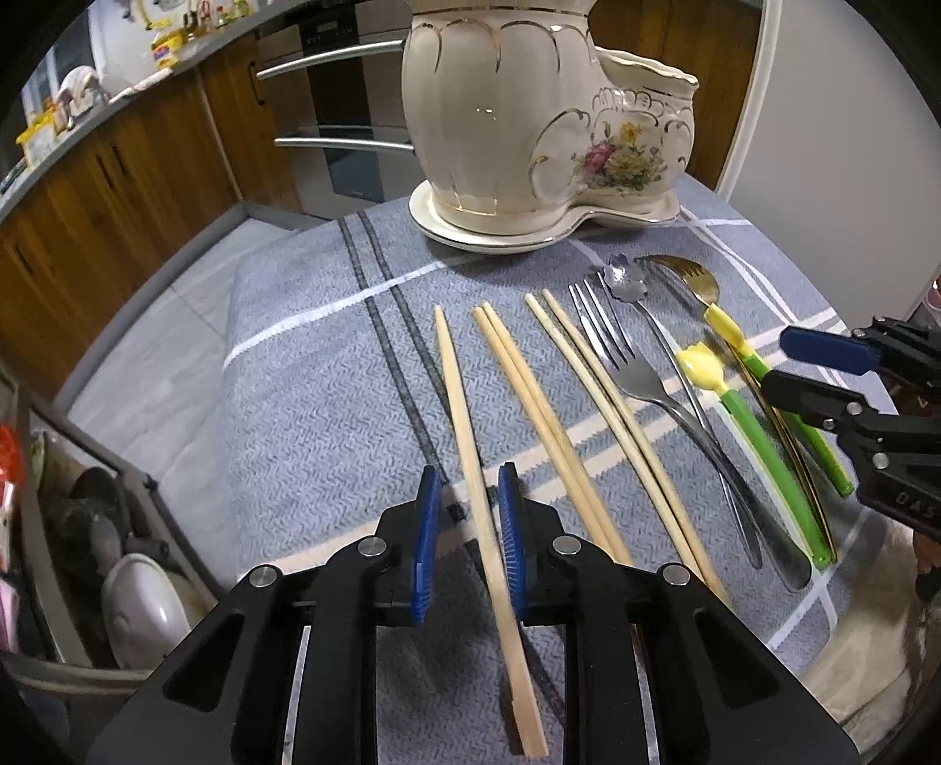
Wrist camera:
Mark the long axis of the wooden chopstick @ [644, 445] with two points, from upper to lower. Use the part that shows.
[543, 290] and [723, 609]
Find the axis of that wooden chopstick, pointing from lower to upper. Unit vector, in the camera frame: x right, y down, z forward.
(-0.35, -0.79, 0.51)
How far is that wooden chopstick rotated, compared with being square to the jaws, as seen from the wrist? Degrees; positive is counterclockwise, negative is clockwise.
29
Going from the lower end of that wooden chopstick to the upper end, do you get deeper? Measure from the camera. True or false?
True
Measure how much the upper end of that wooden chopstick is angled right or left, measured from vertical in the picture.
29° left
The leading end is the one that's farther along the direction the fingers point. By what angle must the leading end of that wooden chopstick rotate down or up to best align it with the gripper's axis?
Turn it 43° down
